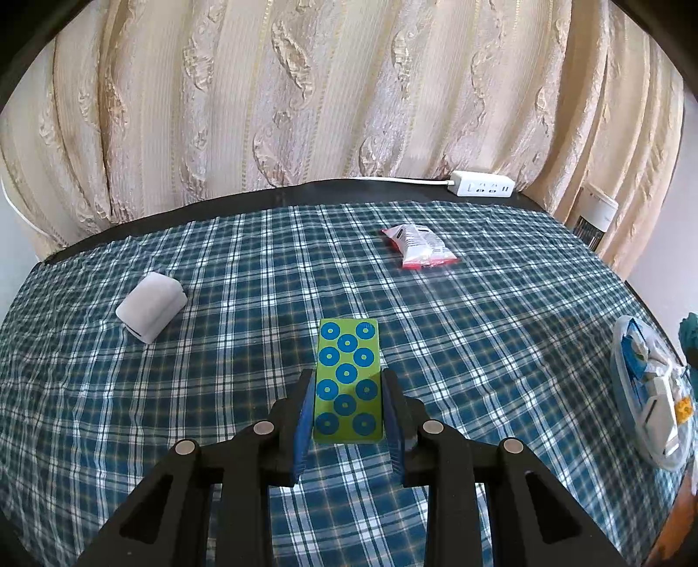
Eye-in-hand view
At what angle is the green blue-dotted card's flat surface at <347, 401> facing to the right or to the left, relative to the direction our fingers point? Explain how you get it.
Normal (right, down, forward): [0.04, -0.55, -0.84]
Fingers: [0.00, -0.18, 0.98]
Result: 3 degrees right
